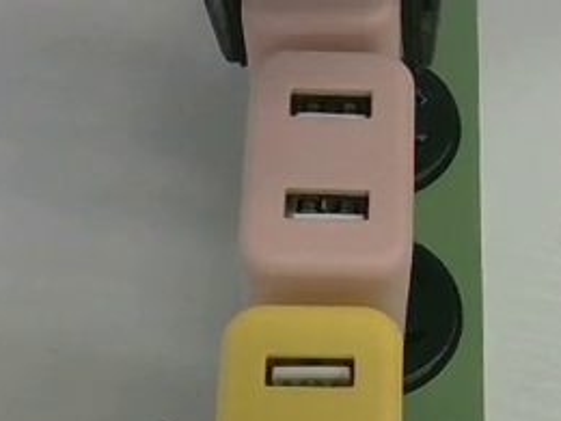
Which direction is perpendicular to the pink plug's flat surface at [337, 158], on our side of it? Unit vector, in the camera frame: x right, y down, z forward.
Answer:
x=-0.03, y=-0.57, z=-0.82
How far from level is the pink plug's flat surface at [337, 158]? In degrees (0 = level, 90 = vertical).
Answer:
0°.
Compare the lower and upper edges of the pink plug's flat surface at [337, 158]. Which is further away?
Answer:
Upper.
